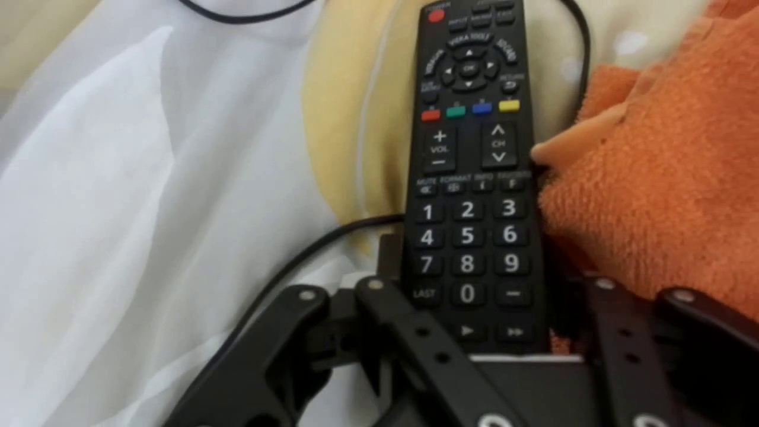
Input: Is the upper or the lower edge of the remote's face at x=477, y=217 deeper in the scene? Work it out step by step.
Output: Normal (right, down, forward): x=-0.24, y=-0.39, z=-0.89
Result: Upper
